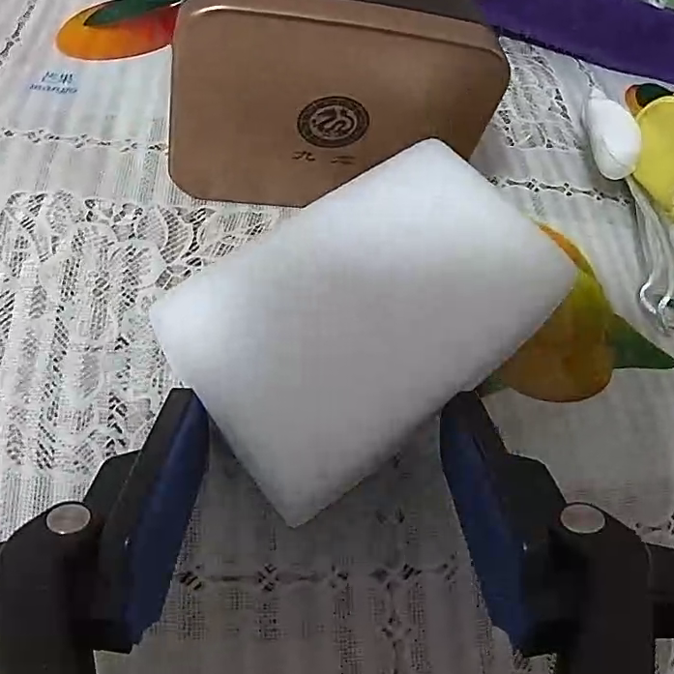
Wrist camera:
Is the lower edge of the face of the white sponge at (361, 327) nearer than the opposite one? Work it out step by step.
Normal (right, down, forward): (0.08, -0.35, -0.94)
Result: Yes
